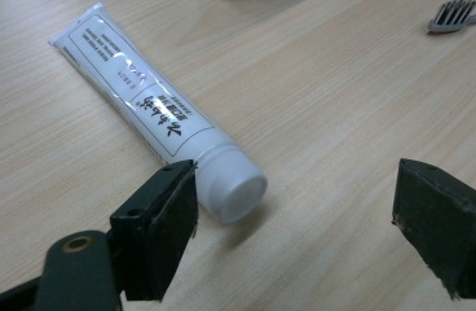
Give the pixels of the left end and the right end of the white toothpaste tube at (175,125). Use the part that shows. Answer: (71,22) and (257,206)
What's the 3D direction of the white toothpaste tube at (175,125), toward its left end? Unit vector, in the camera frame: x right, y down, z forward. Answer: (-0.63, -0.57, 0.53)
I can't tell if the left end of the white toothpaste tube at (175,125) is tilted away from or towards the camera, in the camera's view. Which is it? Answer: away
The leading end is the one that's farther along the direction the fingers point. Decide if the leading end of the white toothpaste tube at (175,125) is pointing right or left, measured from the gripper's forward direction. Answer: left
